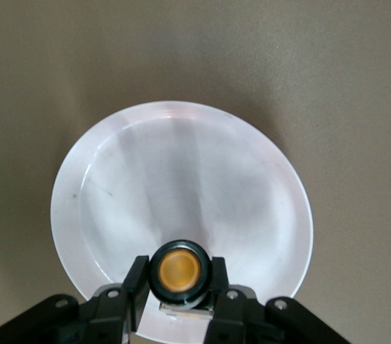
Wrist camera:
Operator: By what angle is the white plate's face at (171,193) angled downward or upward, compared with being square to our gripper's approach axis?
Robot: downward by 10°
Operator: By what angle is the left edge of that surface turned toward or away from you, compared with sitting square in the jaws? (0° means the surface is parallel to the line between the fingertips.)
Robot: away from me by 7°
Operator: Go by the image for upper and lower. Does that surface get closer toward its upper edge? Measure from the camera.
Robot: yes
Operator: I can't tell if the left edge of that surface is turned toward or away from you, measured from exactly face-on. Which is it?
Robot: away from me
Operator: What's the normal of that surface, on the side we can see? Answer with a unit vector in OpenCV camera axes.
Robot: x=-0.12, y=0.28, z=-0.95
